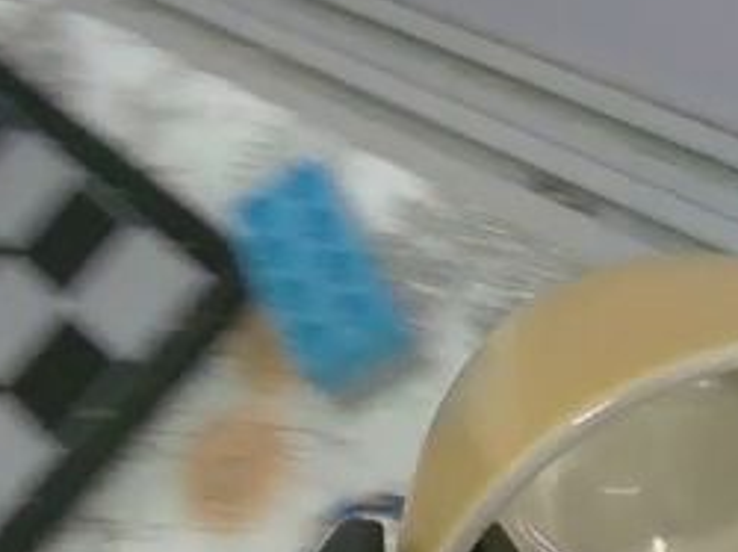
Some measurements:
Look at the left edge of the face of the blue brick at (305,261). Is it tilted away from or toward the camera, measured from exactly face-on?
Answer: away
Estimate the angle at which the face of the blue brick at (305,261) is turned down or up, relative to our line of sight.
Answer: up by 27°
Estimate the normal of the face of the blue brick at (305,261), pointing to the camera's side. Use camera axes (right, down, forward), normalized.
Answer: [-0.33, -0.42, -0.85]
